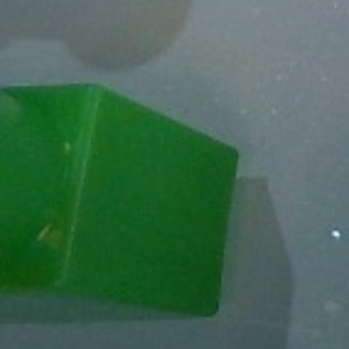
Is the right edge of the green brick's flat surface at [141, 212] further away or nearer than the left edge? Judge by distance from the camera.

further away

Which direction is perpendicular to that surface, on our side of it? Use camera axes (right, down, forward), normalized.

x=0.85, y=0.00, z=-0.53

